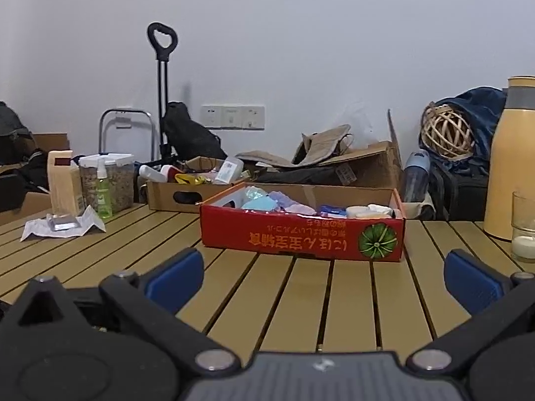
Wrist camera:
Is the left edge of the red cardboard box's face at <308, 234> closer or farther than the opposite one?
Farther.
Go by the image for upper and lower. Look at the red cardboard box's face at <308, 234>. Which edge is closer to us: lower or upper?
The upper edge.
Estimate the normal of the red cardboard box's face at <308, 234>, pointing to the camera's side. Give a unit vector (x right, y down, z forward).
(-0.27, 0.27, -0.92)
